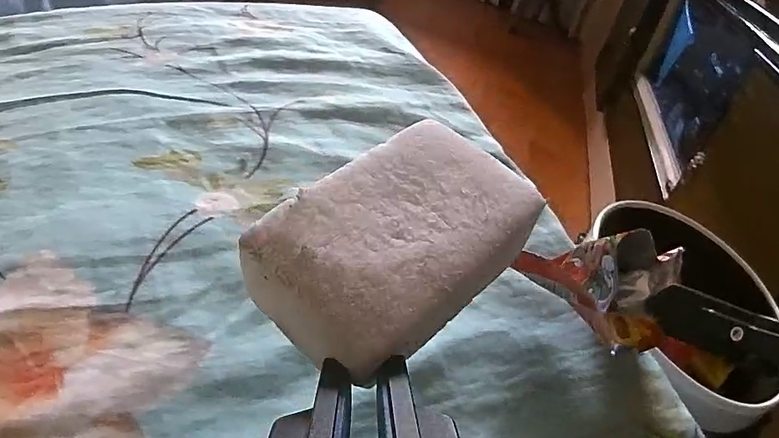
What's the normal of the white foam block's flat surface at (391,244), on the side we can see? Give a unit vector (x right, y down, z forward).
(0.15, -0.64, -0.75)
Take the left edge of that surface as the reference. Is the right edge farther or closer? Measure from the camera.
farther
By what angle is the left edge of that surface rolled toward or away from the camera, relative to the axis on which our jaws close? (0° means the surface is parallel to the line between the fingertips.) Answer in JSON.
{"direction": "toward", "degrees": 5}
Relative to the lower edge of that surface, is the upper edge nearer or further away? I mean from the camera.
further away
